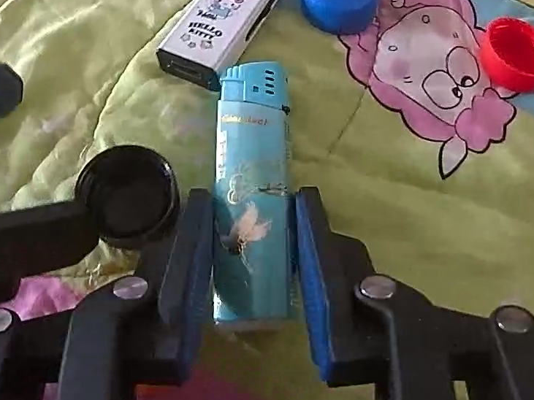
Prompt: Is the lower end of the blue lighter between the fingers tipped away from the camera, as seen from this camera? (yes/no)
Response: no

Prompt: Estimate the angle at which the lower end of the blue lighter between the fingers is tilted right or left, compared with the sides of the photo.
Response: 1° left

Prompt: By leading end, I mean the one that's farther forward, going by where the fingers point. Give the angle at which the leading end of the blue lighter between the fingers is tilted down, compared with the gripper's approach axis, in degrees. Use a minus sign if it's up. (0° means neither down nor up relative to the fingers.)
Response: -41

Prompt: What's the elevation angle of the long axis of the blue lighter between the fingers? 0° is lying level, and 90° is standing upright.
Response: 2°

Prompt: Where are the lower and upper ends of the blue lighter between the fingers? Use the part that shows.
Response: x=251, y=329 and x=254, y=62

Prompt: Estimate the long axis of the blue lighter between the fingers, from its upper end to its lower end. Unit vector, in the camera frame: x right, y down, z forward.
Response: [0.00, 0.94, -0.33]

